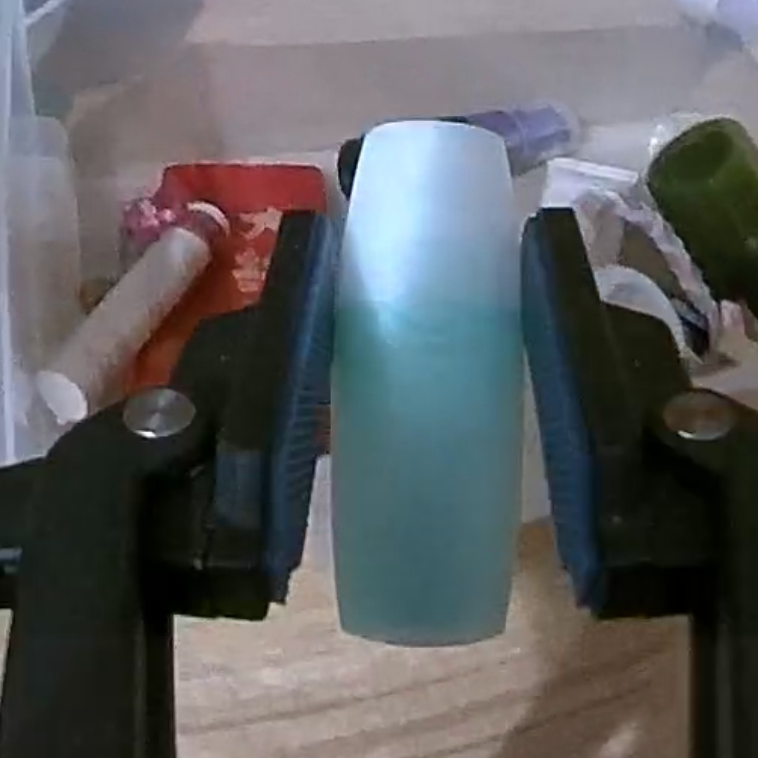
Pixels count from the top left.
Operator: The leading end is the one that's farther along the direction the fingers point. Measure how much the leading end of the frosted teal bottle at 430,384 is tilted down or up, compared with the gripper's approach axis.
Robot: Up by 43°.
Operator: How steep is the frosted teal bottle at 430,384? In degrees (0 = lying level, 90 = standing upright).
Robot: 22°.
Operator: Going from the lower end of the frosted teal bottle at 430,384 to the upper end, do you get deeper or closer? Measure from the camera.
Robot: Deeper.
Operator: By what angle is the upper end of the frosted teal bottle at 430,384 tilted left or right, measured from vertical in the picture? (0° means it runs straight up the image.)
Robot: 0°.
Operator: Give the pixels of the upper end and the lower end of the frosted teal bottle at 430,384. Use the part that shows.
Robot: 429,121 and 431,644
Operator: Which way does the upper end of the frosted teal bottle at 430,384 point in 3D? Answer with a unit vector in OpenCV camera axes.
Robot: [0.02, -0.99, 0.15]
